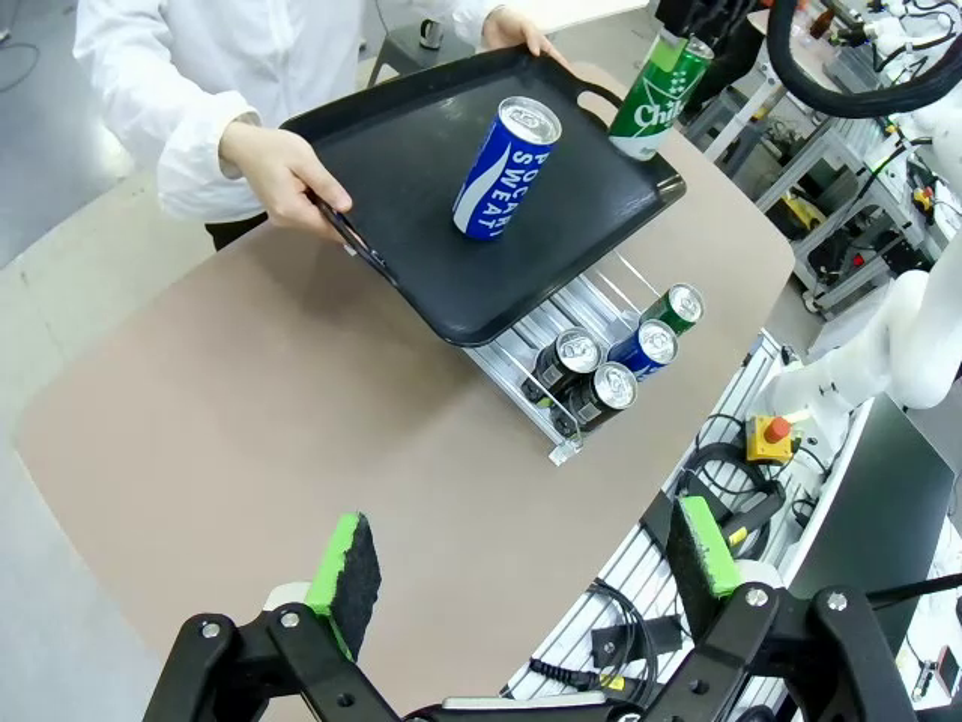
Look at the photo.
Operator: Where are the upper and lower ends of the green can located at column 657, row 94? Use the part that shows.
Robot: column 688, row 34 and column 625, row 153
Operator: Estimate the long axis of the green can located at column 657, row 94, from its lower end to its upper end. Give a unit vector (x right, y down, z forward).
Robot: (0.18, -0.41, -0.89)
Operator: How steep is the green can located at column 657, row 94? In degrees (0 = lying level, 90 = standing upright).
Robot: 84°
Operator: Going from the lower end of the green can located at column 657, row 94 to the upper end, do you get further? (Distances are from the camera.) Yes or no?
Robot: no
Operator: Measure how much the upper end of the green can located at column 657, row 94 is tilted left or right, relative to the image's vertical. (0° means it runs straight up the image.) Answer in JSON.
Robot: {"direction": "right", "degrees": 28}
